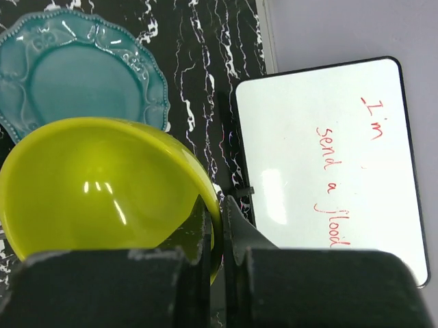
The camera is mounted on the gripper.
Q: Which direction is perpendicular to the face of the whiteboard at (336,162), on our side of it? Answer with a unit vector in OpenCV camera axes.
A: [-0.04, 0.01, -1.00]
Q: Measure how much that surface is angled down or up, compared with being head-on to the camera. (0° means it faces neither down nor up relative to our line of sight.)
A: 1 deg down.
